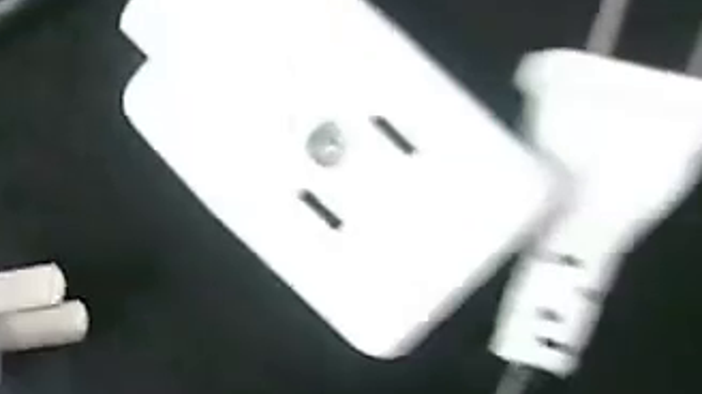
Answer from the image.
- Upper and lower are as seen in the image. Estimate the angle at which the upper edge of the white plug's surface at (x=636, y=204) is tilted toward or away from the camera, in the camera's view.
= Toward by 1 deg.
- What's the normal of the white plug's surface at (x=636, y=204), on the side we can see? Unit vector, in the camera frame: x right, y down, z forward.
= [0.01, -0.01, -1.00]
